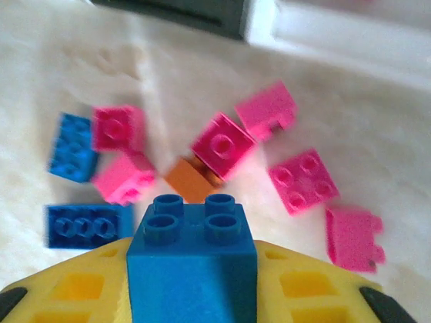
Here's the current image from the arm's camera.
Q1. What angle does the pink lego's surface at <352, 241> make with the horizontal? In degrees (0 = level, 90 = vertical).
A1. 1°

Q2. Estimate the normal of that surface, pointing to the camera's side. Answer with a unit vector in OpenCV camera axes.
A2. x=-0.19, y=-0.02, z=-0.98

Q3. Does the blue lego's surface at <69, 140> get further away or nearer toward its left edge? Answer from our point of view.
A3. further away

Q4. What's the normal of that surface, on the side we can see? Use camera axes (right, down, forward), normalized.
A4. x=-0.13, y=-0.01, z=-0.99

